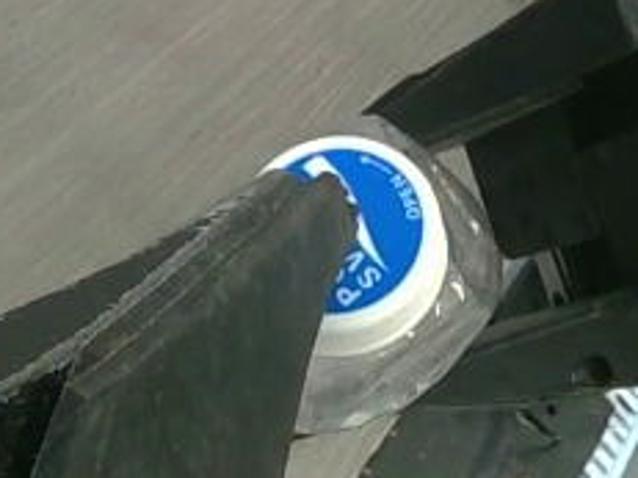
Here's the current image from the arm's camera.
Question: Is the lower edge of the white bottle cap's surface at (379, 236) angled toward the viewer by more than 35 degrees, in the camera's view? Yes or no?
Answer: No.

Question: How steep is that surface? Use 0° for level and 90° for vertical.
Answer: 32 degrees.

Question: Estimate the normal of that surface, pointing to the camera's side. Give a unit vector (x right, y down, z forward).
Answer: x=-0.04, y=-0.23, z=-0.97

